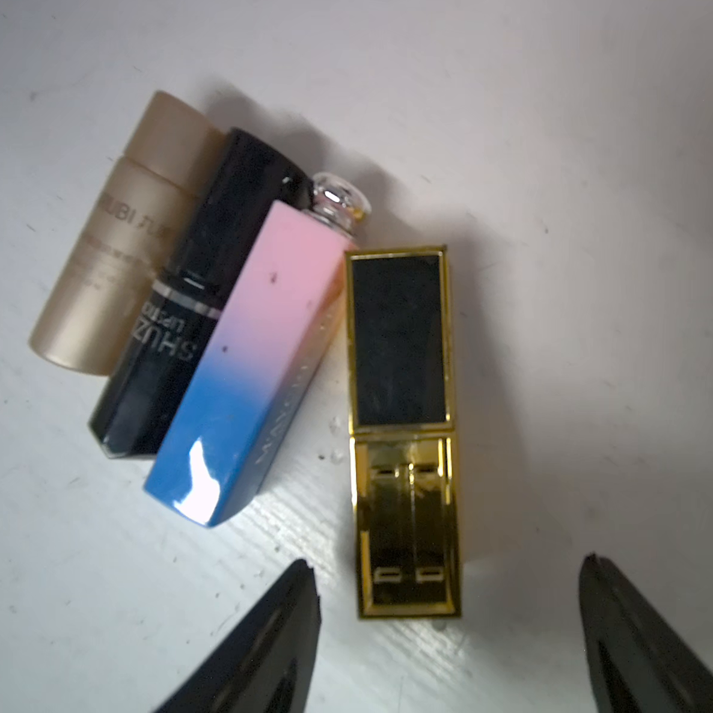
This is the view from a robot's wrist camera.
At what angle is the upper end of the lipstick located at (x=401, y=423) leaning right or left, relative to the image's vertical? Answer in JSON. {"direction": "left", "degrees": 3}
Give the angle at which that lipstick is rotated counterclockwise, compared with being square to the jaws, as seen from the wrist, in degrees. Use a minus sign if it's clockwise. 4
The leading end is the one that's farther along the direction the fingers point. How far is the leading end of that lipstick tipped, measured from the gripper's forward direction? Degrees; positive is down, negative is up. -65
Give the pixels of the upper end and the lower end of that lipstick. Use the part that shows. (x=393, y=248) and (x=411, y=623)
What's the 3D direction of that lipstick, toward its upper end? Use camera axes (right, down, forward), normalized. x=-0.06, y=-1.00, z=-0.03
